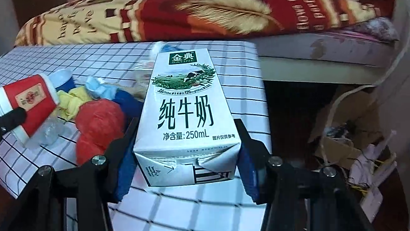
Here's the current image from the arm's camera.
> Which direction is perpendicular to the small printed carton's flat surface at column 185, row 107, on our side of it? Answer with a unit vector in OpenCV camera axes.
(-0.01, -0.75, -0.67)
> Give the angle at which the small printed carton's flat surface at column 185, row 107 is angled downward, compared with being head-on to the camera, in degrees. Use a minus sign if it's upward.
-51
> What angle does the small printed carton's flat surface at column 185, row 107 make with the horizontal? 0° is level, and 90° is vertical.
3°
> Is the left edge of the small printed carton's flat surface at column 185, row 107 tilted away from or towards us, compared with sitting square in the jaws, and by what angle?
away by 4°
